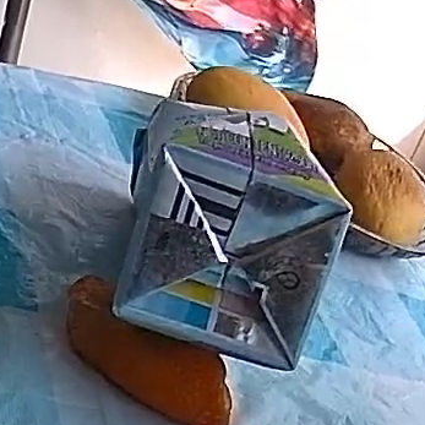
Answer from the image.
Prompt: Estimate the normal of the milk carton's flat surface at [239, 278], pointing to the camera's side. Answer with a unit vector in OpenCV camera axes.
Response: x=0.12, y=0.20, z=-0.97

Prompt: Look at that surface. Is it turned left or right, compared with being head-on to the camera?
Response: Right

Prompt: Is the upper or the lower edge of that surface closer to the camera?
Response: Upper

